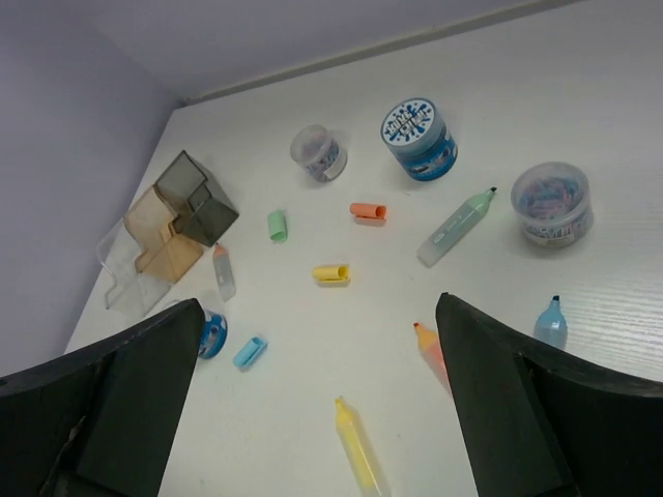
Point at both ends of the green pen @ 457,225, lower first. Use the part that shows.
422,260 and 495,187
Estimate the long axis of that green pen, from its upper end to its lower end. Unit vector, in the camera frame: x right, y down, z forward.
[-0.68, 0.72, 0.17]
